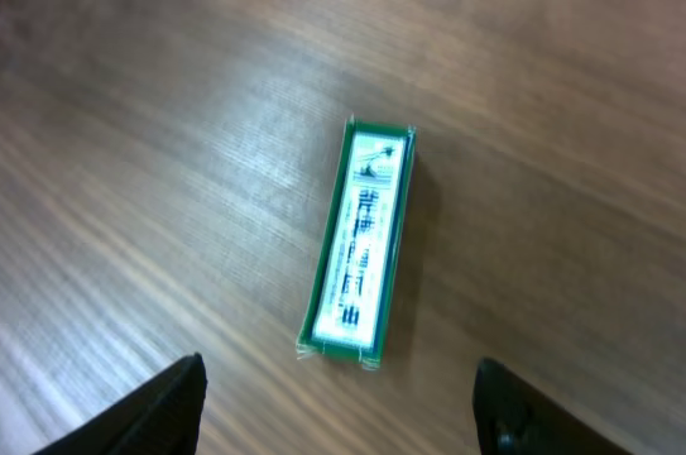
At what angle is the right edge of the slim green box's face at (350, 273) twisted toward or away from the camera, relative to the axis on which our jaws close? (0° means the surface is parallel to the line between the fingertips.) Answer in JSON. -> {"direction": "toward", "degrees": 6}
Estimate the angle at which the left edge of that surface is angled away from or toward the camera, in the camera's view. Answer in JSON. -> {"direction": "away", "degrees": 5}
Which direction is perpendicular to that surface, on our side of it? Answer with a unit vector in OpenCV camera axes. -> [-0.10, -0.22, -0.97]
